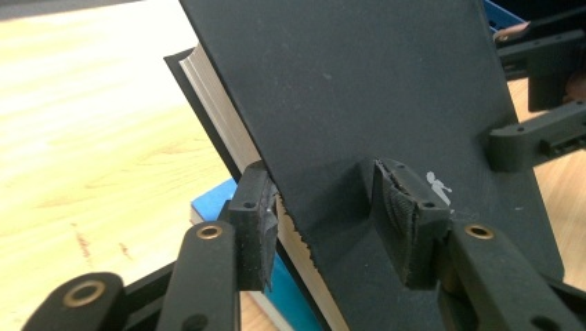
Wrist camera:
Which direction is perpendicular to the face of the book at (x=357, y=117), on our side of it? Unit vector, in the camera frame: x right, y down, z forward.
(0.41, -0.02, -0.91)
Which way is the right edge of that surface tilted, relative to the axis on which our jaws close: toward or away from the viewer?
away from the viewer
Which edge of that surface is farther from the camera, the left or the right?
the right edge
